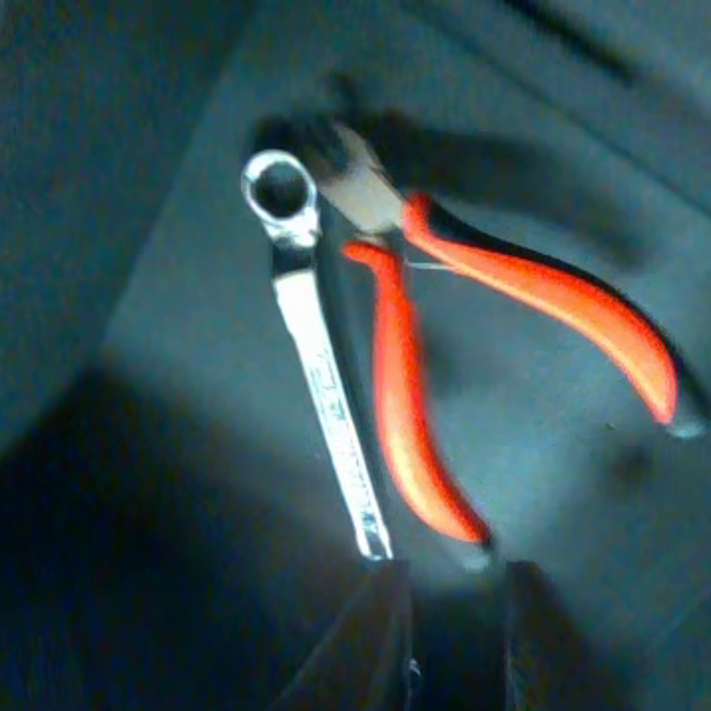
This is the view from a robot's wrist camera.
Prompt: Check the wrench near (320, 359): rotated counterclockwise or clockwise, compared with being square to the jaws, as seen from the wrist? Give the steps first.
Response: Ends: upper (267, 150); lower (373, 563)
Axis, lower to upper (right, down, forward): [-0.22, -0.92, -0.32]
Fingers: [0.15, -0.41, 0.90]
Result: Counterclockwise

